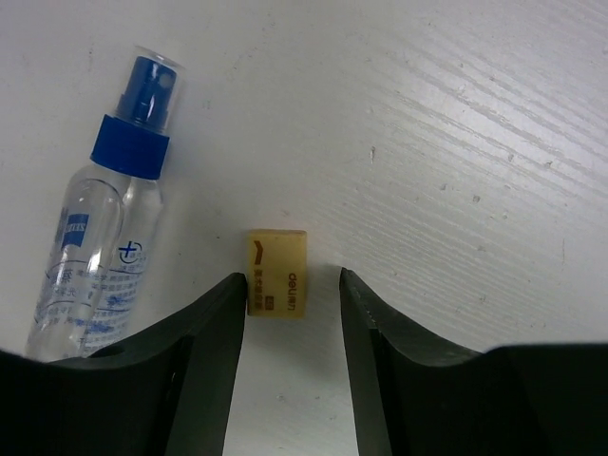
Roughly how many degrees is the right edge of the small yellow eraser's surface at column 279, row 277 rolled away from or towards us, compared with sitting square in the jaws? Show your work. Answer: Normal (right, down, forward): x=-0.07, y=0.14, z=-0.99
Line between the fingertips: x=1.00, y=-0.01, z=-0.01
Result: 3 deg towards
